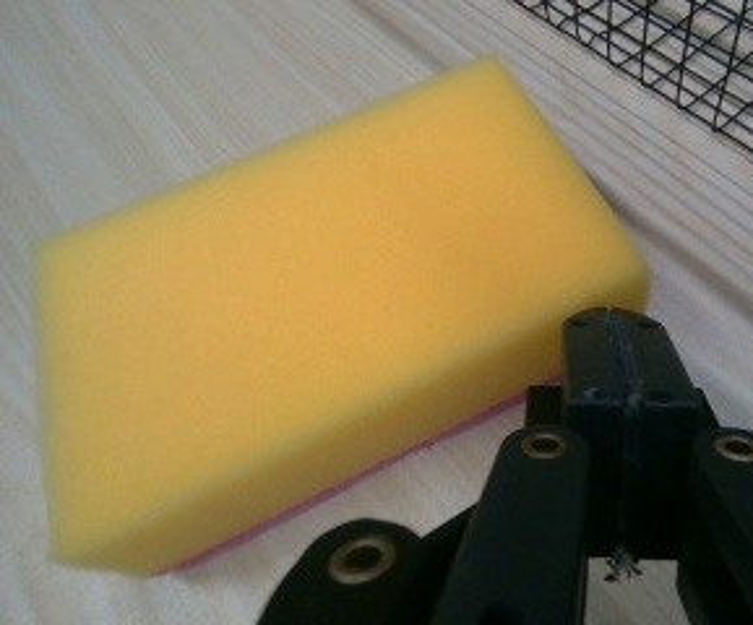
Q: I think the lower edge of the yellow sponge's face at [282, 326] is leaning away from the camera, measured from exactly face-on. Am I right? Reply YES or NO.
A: NO
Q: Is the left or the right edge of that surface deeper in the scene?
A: Left.
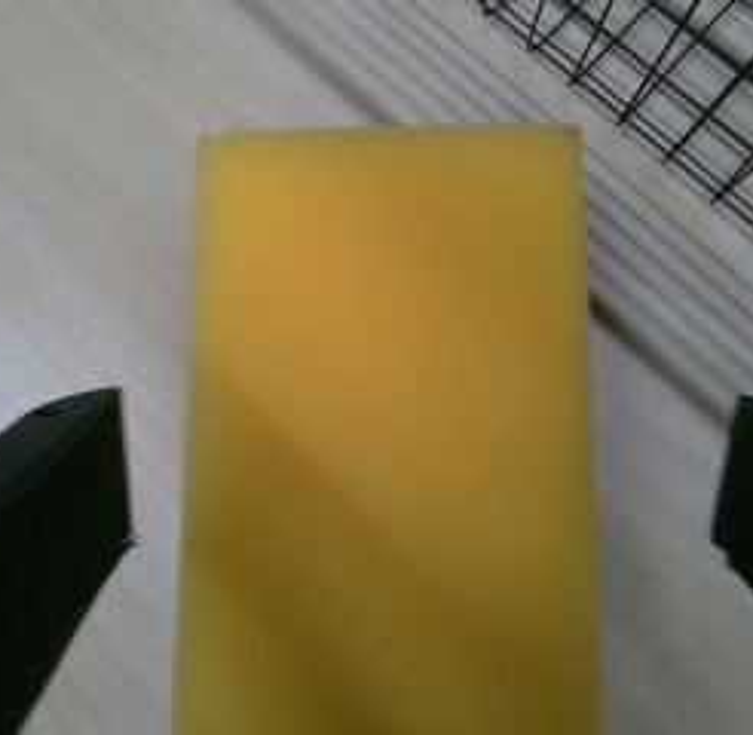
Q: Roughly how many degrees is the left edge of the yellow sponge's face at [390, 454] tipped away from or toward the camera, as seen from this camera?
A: 1° away.
